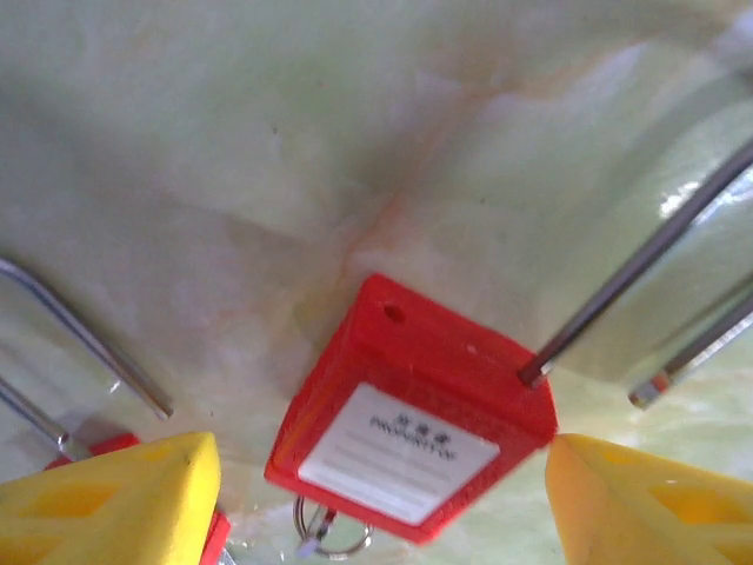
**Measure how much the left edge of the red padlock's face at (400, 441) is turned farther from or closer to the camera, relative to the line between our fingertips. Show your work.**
Normal (right, down, forward): (-0.14, 0.55, -0.83)
Line between the fingertips: (1.00, 0.01, -0.02)
Result: farther by 7 degrees

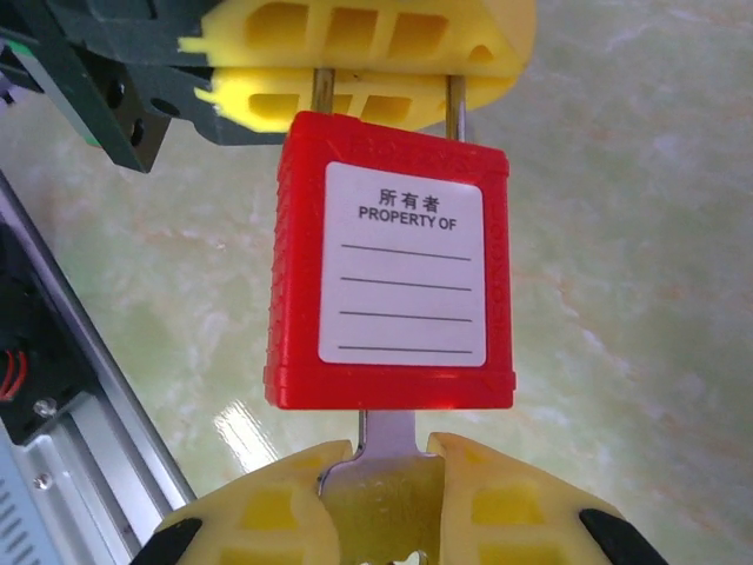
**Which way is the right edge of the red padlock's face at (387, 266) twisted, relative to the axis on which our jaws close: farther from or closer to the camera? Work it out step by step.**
Normal (right, down, forward): (0.25, -0.11, -0.96)
Line between the fingertips: (1.00, -0.03, -0.02)
Result: farther

